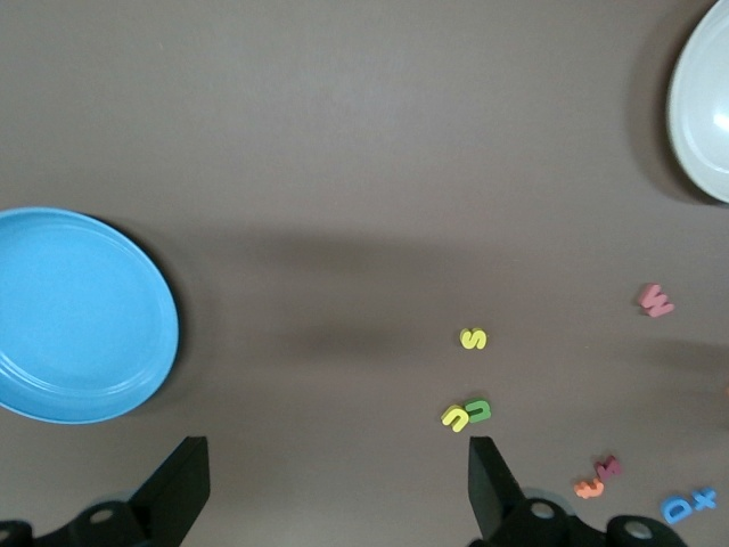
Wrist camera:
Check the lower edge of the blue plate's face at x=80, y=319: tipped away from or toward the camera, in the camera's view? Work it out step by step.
Normal (right, down, forward): (0.06, 0.24, -0.97)
Result: away
